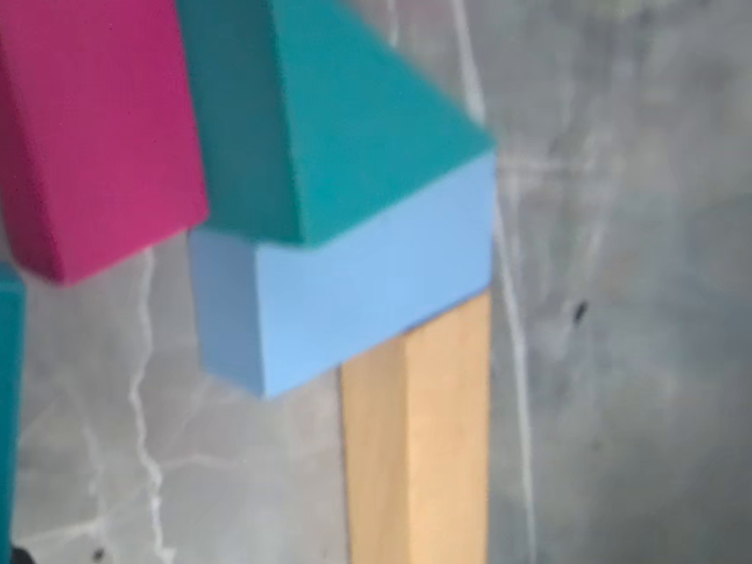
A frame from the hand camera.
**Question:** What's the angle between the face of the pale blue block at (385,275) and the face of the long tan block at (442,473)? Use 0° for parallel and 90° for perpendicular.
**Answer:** 4 degrees

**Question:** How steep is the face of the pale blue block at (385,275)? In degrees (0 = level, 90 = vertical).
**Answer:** 3 degrees

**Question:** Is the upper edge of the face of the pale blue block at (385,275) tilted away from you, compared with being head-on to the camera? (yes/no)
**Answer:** No

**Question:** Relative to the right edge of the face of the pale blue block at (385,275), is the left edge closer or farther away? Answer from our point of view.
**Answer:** Closer

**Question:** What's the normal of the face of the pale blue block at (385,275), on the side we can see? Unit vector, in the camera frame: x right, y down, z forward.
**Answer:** [0.78, 0.28, -0.56]

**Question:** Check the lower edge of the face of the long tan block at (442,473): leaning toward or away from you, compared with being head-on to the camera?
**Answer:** Away

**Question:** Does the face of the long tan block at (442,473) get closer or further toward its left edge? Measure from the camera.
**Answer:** Closer

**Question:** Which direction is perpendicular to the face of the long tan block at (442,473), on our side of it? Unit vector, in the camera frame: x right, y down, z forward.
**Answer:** [0.81, 0.22, -0.54]

